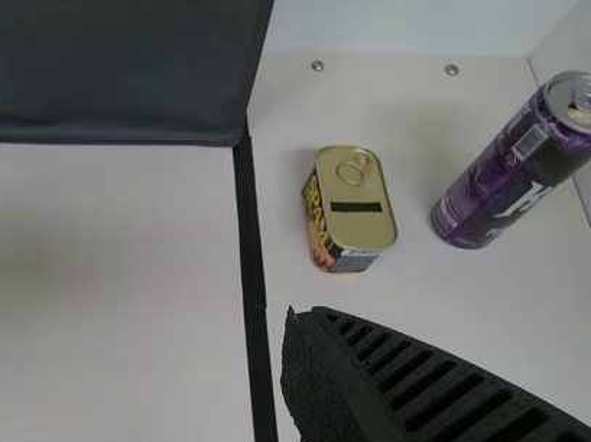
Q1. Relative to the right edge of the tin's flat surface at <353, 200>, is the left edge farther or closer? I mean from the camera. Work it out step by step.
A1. Normal (right, down, forward): x=0.22, y=-0.54, z=-0.81
Result: closer

